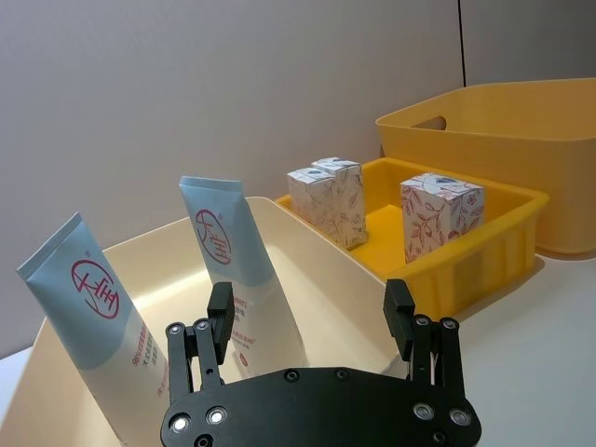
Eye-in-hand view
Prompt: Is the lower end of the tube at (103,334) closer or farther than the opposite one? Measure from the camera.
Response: farther

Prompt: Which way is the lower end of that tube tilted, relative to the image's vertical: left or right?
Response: right

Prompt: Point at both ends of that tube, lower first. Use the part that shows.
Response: (162,443) and (46,225)

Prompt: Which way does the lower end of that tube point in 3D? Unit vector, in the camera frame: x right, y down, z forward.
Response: (0.30, 0.92, 0.26)

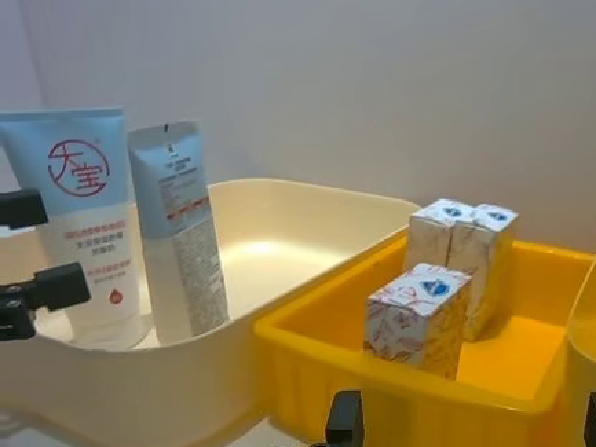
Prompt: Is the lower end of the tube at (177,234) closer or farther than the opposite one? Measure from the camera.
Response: farther

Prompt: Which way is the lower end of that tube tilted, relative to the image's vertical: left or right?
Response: right

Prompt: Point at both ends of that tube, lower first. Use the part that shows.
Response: (197,338) and (157,123)

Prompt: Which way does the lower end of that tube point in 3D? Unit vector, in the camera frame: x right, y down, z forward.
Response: (0.08, 0.97, 0.22)

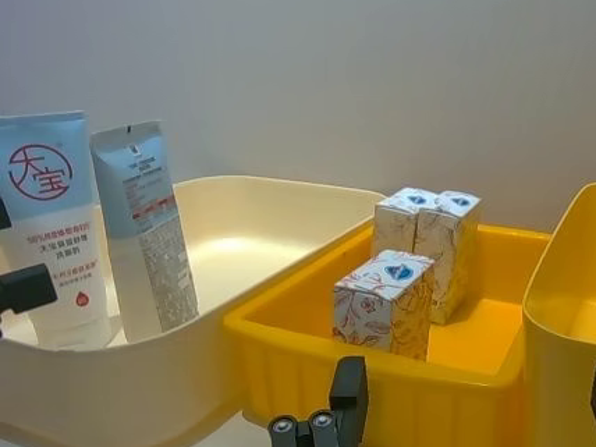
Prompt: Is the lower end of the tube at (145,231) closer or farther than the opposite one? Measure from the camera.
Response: farther

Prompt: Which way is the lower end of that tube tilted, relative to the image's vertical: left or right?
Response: right

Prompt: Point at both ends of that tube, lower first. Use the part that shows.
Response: (165,335) and (126,122)

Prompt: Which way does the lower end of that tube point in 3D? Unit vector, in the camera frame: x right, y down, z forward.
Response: (0.10, 0.98, 0.17)

